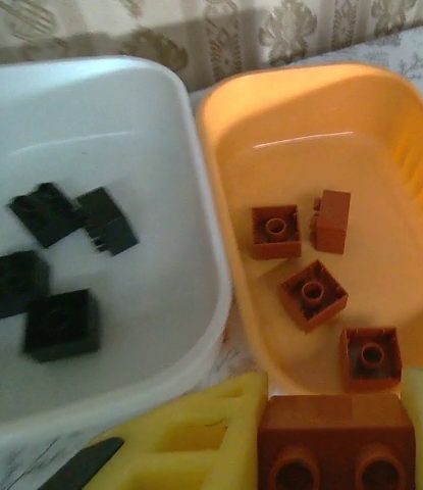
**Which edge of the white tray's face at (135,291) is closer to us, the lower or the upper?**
lower

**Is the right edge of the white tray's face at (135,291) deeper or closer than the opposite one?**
closer

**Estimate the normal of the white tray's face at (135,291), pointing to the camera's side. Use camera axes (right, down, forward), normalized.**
(-0.14, -0.54, -0.83)

